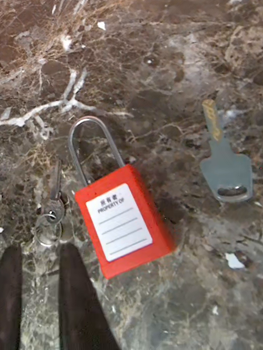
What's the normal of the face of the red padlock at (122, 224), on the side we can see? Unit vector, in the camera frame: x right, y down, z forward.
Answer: x=-0.26, y=-0.09, z=-0.96
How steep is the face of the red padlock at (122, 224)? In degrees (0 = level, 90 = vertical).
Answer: 0°.
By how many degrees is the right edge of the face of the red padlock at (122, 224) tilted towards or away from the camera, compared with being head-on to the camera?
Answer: Towards by 17°.
